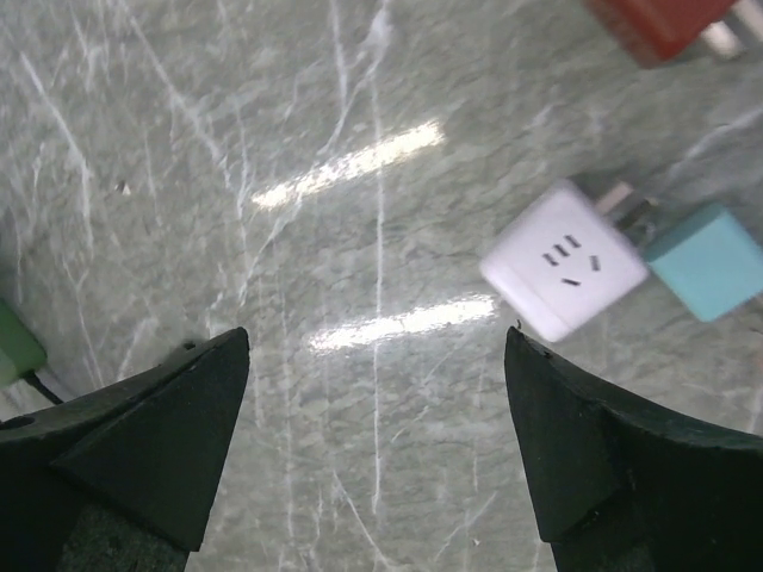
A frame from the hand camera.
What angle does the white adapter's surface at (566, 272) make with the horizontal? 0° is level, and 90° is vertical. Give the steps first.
Normal (right, down, forward): (-0.33, 0.29, -0.90)
Up: (-0.34, 0.31, -0.89)
Result: 2 deg
